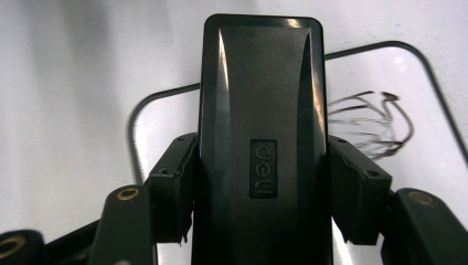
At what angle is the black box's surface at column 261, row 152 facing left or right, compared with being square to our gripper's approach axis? 1° left
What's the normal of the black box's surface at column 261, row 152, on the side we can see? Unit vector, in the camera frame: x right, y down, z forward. [0.00, -0.14, -0.99]
